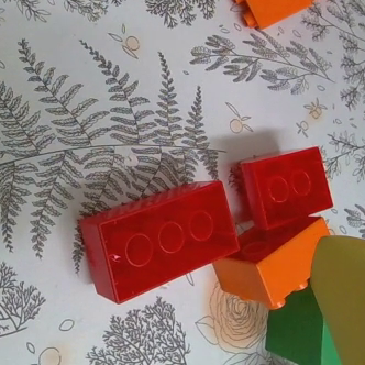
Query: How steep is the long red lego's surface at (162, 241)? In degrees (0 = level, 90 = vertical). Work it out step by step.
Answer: Normal (right, down, forward): [0.55, -0.11, -0.83]
Up: [0.58, -0.03, -0.82]
Result: 5°.
